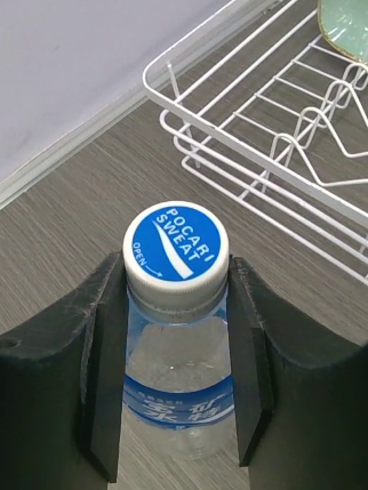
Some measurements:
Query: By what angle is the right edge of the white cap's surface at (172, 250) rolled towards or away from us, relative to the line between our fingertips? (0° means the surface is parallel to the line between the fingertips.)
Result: towards us by 2°
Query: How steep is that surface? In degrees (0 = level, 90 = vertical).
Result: 7°
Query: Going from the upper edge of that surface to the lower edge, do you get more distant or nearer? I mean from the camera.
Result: nearer
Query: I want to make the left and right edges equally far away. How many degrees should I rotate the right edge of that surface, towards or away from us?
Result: turn it away from us by 4°
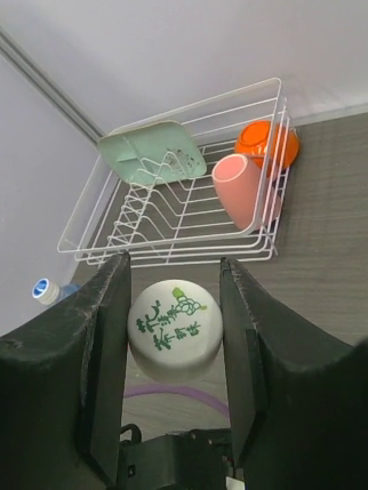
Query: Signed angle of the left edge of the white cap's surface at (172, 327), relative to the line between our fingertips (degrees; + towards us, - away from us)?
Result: 2
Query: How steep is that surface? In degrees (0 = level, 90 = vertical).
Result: 34°
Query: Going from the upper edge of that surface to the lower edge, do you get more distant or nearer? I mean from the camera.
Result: nearer
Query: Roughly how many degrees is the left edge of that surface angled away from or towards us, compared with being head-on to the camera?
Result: towards us by 1°
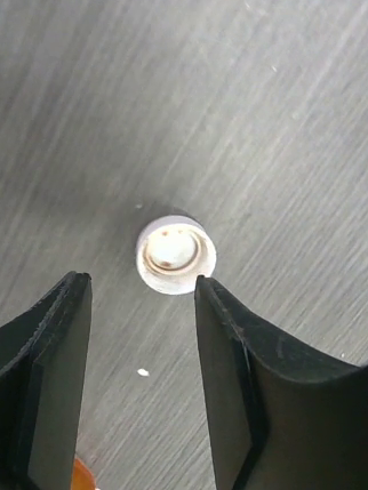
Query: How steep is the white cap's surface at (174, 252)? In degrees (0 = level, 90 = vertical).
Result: 5°
